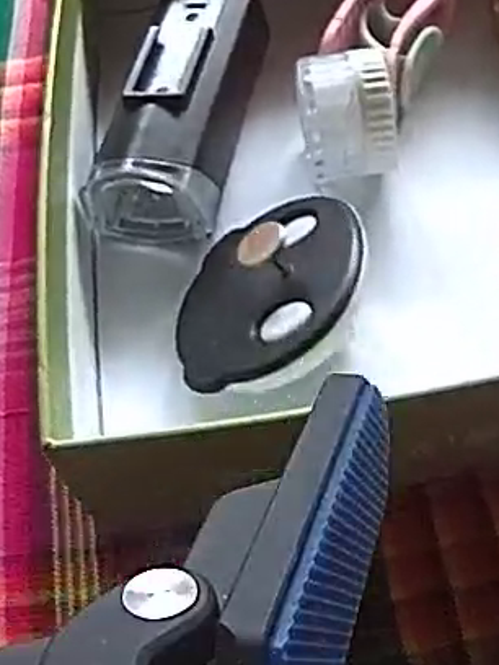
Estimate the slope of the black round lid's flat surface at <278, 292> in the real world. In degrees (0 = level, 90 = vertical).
24 degrees
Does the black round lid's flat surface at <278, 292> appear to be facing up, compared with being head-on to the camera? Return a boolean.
true
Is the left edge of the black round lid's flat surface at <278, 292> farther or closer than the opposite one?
farther
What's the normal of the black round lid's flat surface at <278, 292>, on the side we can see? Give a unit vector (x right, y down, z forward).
(-0.52, -0.54, -0.66)
